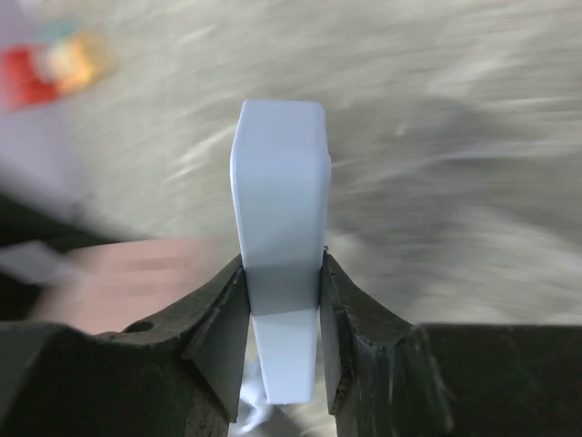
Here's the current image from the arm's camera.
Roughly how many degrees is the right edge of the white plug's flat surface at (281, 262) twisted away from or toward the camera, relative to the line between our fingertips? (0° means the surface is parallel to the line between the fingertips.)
1° away
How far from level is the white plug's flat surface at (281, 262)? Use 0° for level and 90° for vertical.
44°
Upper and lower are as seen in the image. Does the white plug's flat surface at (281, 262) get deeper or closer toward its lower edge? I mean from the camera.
Deeper
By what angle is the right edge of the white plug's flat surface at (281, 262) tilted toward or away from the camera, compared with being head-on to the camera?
3° toward
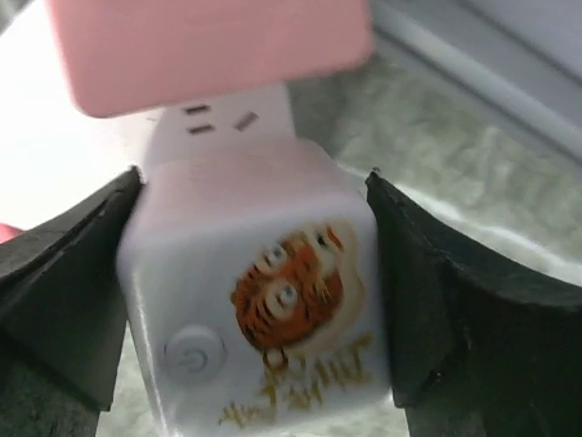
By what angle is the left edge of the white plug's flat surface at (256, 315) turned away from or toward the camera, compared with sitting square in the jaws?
9° toward
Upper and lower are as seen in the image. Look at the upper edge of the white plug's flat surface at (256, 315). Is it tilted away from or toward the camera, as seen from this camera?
Toward
